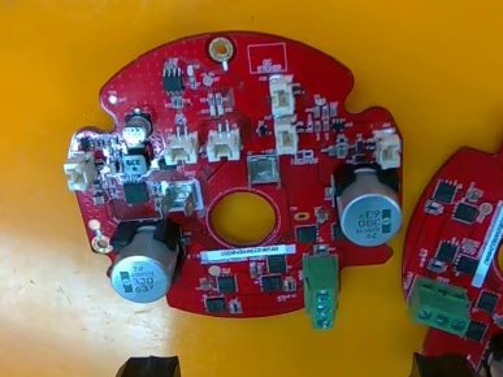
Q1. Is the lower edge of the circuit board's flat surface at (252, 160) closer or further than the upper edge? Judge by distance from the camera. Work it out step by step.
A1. Normal (right, down, forward): (-0.05, 0.50, -0.86)
Result: further

